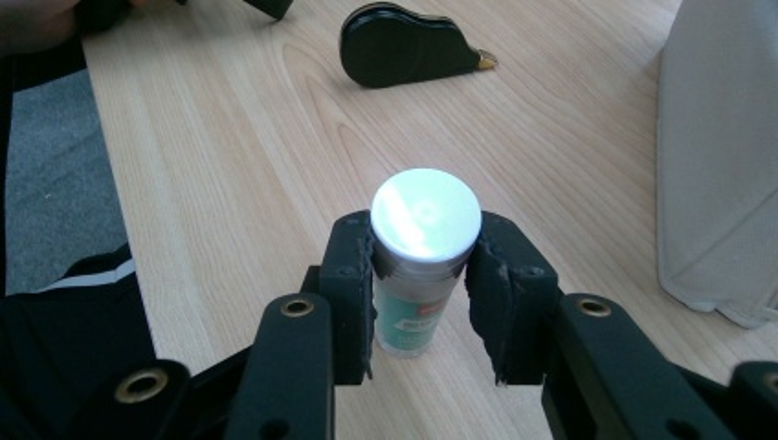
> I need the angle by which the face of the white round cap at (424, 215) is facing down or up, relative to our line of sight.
32° up
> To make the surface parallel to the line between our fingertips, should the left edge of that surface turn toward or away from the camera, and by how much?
Turn it 1° toward the camera
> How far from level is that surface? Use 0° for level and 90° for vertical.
1°
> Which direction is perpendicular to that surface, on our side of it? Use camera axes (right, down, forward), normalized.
[0.00, -0.52, -0.86]
